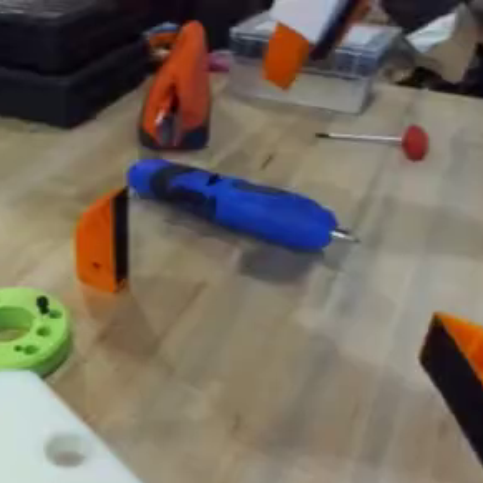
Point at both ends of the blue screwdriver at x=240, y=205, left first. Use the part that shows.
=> x=129, y=170 and x=355, y=242
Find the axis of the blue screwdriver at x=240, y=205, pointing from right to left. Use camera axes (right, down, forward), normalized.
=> (-0.87, -0.31, 0.39)
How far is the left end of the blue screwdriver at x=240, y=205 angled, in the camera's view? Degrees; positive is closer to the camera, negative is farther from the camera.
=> -25
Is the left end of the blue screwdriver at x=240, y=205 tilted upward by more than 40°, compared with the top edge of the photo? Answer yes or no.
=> No
